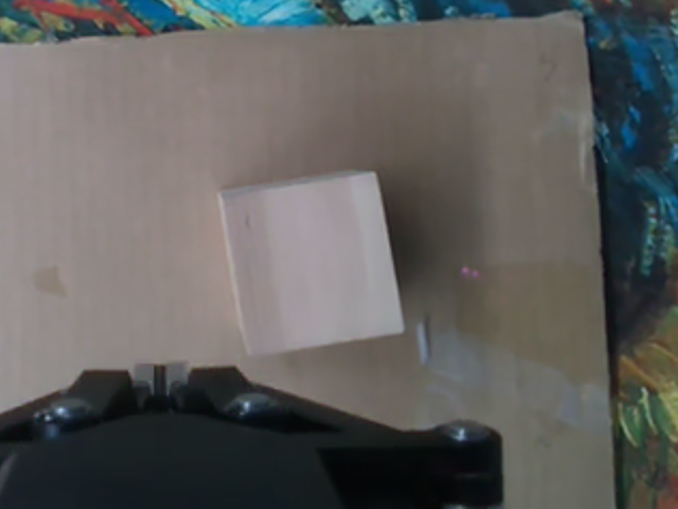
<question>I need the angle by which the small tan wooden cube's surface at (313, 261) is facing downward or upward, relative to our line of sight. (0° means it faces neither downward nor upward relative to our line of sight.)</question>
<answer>down by 6°</answer>
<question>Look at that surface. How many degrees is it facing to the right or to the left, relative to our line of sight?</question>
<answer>right by 8°</answer>
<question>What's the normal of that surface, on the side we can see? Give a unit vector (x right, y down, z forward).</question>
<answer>(0.16, 0.10, -0.98)</answer>
